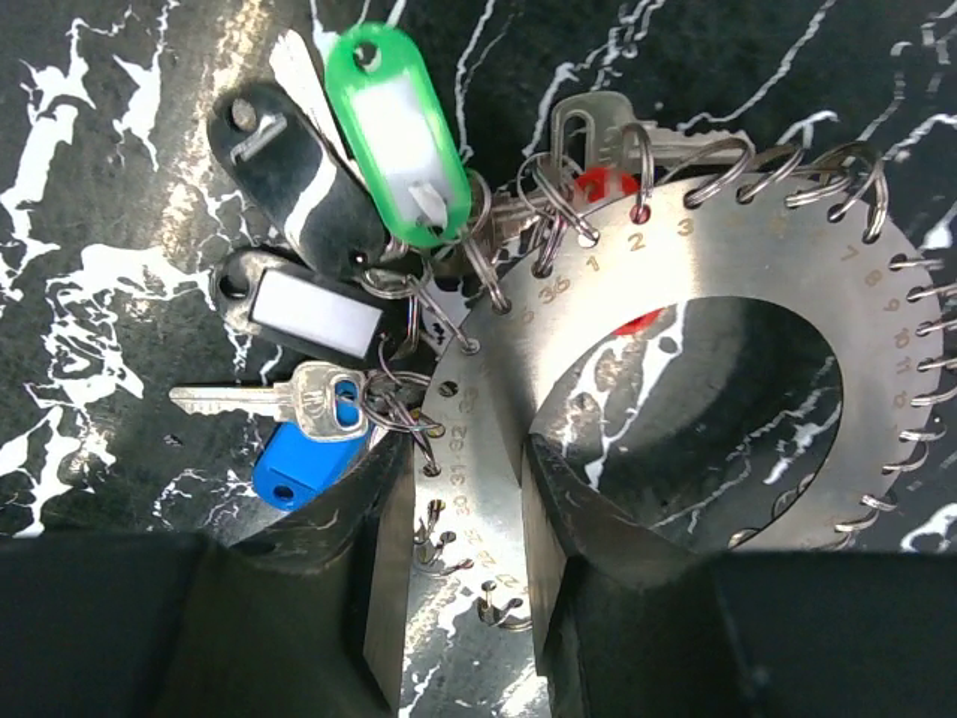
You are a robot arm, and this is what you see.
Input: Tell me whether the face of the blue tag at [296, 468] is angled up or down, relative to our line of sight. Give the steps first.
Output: Normal (right, down, forward): [0.08, 0.40, -0.91]
Result: down
